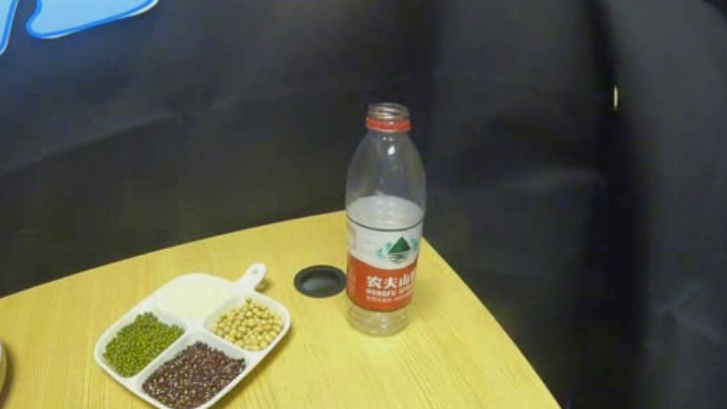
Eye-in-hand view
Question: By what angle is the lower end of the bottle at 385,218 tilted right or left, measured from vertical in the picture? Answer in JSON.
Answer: {"direction": "left", "degrees": 3}

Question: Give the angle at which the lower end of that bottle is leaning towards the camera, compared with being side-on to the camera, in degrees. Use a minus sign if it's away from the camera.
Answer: -16

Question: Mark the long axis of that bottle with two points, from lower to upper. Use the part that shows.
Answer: 375,334 and 387,102

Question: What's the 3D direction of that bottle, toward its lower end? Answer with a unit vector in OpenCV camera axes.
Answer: [-0.04, 0.97, 0.22]

